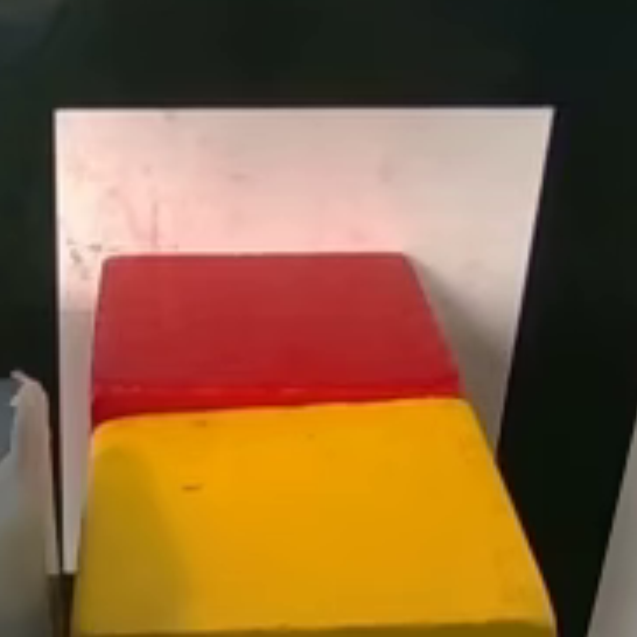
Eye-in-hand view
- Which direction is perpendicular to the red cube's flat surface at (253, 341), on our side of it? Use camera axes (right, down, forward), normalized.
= (0.04, -0.92, -0.40)
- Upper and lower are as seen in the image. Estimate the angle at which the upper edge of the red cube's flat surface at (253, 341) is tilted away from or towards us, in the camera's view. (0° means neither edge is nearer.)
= Away from us by 66 degrees
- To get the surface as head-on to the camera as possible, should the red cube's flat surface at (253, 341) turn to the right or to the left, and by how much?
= Turn it to the left by 3 degrees
